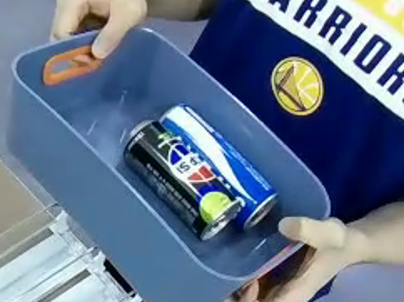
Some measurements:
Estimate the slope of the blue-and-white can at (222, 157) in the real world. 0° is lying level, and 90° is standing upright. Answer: 0°.
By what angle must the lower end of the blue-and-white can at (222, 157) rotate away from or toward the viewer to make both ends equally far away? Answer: Turn it away from the viewer by 15°.
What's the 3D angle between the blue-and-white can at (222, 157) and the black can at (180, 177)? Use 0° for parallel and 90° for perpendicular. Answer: 2°.
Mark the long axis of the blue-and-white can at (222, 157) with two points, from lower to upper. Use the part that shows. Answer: (272, 209) and (171, 107)
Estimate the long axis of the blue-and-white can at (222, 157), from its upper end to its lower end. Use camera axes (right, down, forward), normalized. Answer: (0.69, 0.67, -0.28)
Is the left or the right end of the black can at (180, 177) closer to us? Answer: The right end.
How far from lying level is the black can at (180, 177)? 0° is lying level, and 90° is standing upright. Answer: 1°.
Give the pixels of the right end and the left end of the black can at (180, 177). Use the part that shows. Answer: (227, 224) and (131, 131)
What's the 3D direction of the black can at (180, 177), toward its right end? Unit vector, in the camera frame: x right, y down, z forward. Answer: (0.71, 0.65, -0.28)
